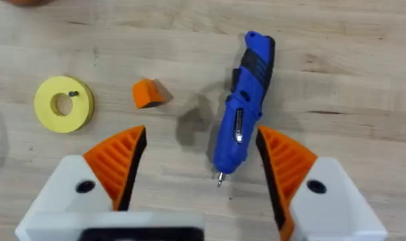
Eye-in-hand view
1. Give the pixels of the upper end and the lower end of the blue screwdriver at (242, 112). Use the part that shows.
(266, 34) and (218, 186)
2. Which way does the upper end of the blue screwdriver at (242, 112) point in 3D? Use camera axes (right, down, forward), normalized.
(0.29, -0.95, -0.05)
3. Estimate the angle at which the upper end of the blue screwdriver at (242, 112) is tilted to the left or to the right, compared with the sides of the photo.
Right by 18 degrees
